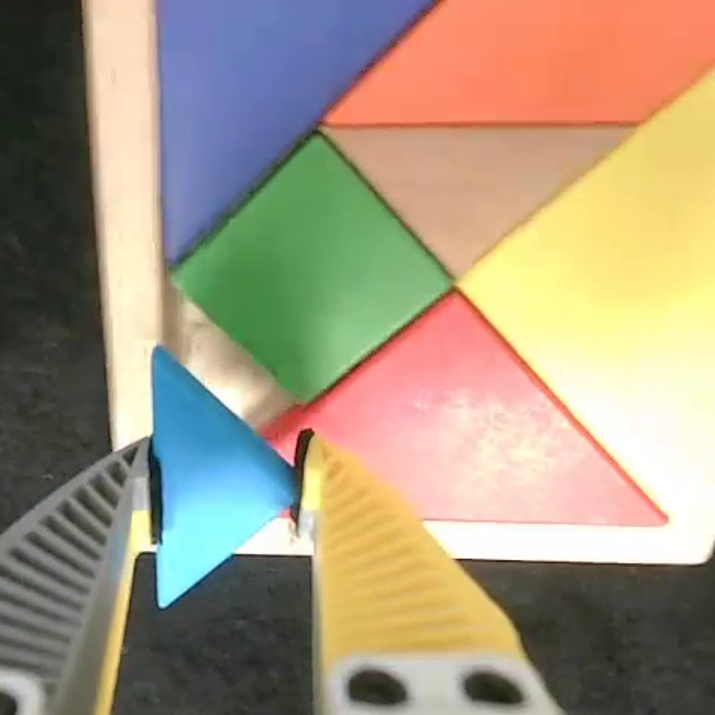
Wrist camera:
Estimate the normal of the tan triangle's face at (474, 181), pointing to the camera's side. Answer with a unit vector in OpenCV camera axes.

[0.10, 0.41, -0.90]

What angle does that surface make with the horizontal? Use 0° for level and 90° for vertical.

1°

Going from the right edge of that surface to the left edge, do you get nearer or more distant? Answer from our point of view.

nearer

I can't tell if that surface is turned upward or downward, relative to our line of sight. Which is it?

down

